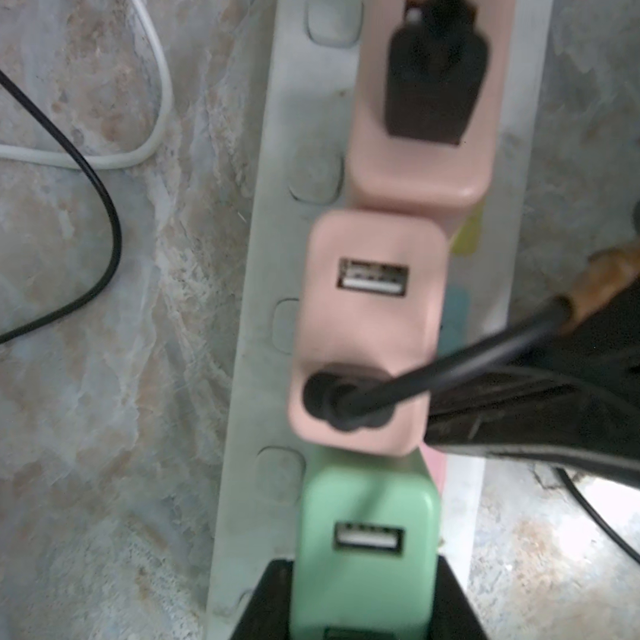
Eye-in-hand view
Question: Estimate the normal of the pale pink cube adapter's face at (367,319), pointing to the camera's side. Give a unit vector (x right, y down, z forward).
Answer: [-0.15, -0.03, -0.99]

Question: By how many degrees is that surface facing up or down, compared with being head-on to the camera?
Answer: Up by 2°.

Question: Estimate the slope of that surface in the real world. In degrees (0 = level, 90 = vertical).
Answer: 2°.

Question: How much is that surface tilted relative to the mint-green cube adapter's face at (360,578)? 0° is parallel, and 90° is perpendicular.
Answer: 3°.

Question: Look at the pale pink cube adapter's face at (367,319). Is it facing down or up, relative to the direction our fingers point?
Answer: Up.

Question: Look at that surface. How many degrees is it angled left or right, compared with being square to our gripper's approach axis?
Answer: Left by 3°.

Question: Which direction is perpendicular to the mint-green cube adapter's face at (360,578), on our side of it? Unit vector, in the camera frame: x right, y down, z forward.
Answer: [-0.10, 0.00, -1.00]

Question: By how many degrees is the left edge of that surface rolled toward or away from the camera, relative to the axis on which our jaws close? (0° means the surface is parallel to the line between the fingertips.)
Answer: 0°.

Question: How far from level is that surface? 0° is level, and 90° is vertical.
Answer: 4°.

